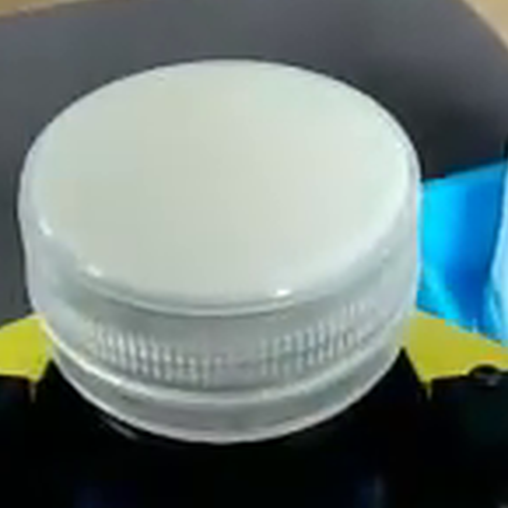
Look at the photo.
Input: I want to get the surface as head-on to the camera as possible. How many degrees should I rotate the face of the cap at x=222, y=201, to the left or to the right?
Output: turn it 3 deg to the right
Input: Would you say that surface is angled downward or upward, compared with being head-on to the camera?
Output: upward
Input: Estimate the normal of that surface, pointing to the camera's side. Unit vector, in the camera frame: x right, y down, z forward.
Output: [-0.01, -0.63, -0.78]
